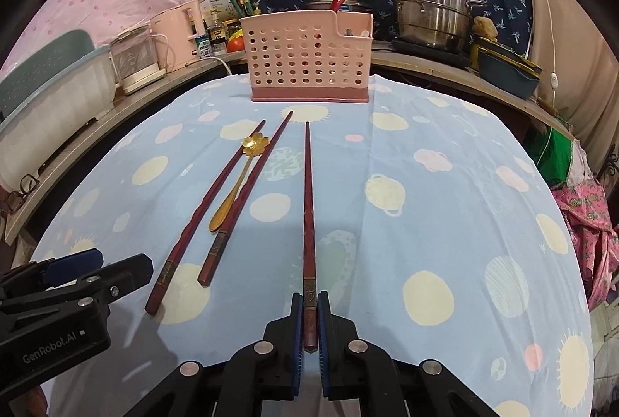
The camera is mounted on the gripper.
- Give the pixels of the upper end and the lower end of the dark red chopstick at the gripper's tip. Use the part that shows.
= column 307, row 122 and column 310, row 352
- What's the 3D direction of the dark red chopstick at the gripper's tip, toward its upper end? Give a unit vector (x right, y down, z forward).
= x=-0.01, y=-0.68, z=0.73
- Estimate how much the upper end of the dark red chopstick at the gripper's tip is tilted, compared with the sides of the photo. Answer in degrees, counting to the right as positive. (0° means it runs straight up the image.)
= -1
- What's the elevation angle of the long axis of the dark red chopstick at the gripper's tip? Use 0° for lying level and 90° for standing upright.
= 3°.
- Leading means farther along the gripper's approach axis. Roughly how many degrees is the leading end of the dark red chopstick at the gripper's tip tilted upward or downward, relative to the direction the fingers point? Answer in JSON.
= {"direction": "up", "degrees": 36}
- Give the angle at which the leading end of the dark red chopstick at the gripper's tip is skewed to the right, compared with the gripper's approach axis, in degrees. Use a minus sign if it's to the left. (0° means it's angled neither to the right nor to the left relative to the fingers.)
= -1
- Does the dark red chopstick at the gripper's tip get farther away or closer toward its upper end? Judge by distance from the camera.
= Farther away.
